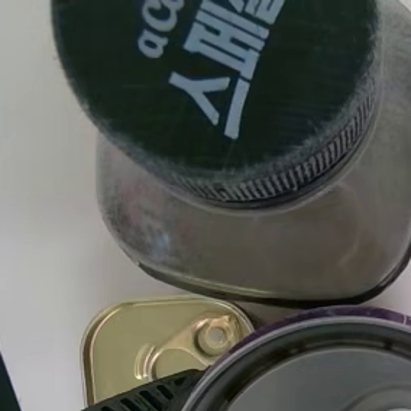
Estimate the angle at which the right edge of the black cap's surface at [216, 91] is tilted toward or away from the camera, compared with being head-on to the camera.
15° toward the camera

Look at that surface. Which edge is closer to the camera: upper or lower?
The lower edge

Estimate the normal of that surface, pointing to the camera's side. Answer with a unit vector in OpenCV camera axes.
(-0.28, -0.08, -0.96)

